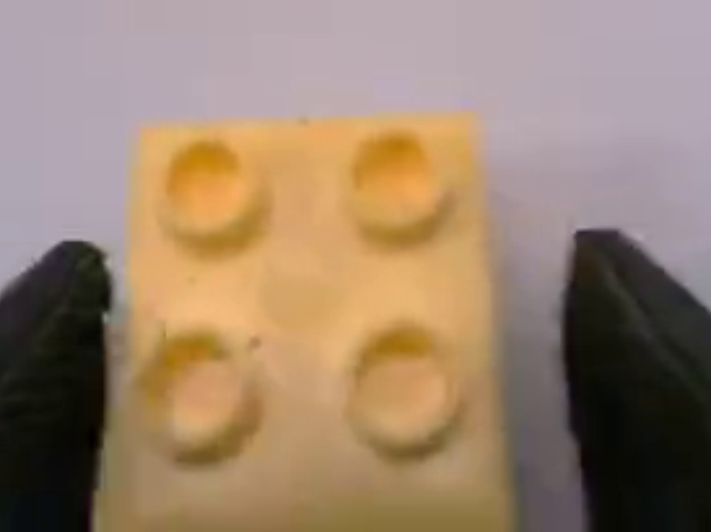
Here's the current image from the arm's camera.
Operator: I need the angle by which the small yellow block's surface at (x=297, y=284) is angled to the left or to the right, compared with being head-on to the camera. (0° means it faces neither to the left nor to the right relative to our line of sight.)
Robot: 3 degrees to the left
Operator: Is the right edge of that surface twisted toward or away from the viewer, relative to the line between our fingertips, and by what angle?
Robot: 1 degree toward the viewer
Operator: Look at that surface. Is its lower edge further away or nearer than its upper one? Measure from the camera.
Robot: nearer
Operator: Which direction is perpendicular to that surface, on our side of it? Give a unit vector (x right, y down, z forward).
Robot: (-0.01, -0.22, -0.97)
